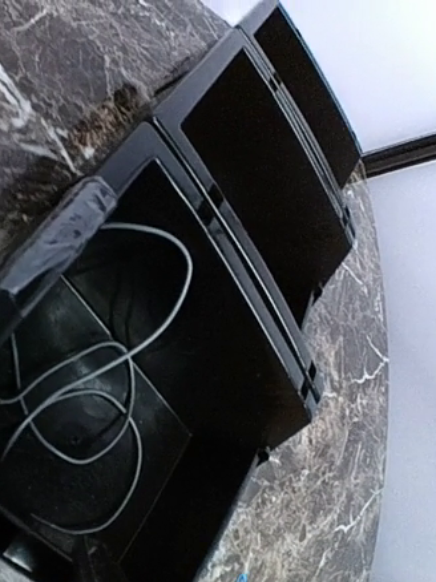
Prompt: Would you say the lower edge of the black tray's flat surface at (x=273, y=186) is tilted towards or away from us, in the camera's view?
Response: away from us

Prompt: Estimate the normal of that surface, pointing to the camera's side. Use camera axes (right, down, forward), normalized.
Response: (-0.21, 0.67, -0.72)

